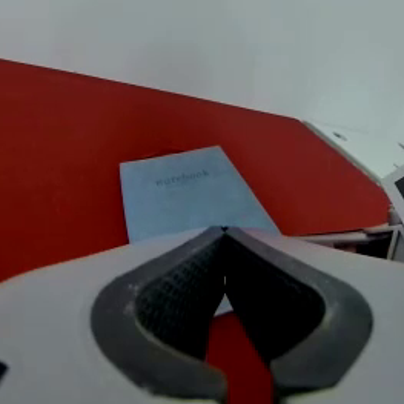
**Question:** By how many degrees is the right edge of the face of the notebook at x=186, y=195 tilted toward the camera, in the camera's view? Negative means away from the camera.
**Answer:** 0

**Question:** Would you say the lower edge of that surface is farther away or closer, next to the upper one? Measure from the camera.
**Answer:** Closer

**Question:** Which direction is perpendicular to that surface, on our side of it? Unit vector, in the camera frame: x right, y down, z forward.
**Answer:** x=0.04, y=-0.64, z=-0.77

